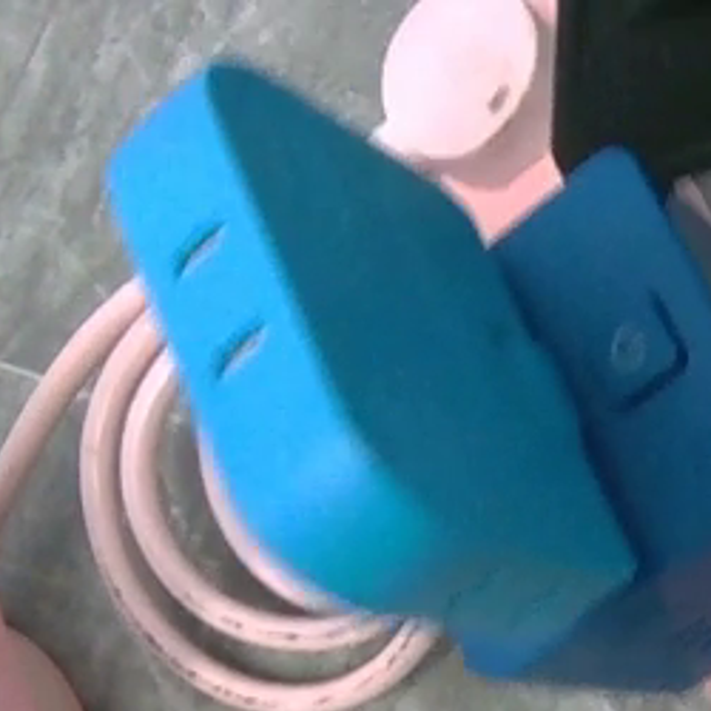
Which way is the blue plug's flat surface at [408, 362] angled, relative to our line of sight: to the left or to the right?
to the right

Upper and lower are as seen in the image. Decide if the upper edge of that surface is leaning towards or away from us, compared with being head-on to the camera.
away from us

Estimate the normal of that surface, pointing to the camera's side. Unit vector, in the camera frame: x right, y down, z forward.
[0.68, -0.56, -0.47]

